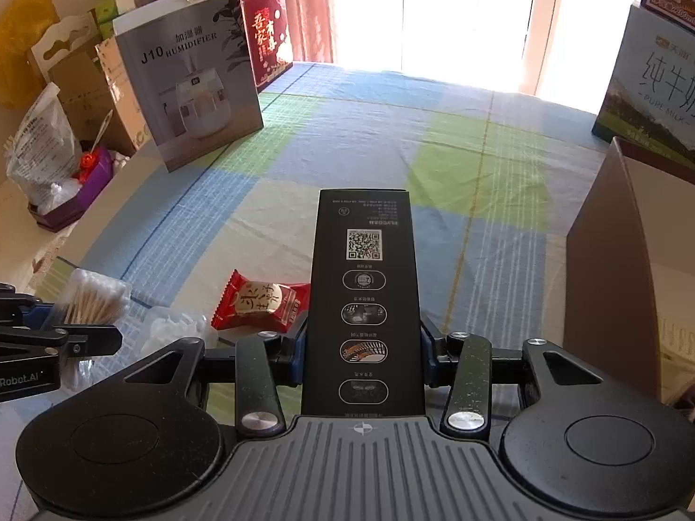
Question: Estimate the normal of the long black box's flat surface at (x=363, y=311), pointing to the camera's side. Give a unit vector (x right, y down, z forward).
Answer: x=-0.04, y=-0.54, z=-0.84

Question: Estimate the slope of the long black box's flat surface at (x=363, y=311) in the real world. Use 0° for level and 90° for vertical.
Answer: 2 deg.

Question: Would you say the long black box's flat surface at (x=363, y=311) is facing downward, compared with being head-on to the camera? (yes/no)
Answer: No.

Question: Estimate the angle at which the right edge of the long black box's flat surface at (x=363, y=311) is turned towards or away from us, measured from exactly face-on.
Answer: 0 deg.

